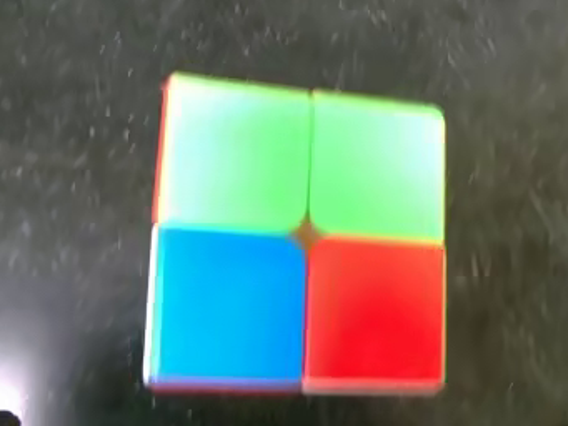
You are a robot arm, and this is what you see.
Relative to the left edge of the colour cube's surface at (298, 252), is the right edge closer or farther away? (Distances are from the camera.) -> farther away
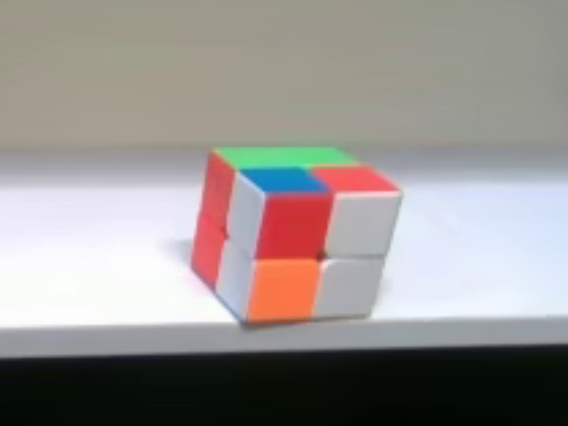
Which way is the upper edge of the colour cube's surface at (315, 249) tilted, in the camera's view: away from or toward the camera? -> toward
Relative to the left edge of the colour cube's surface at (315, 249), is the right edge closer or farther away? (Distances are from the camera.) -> farther away
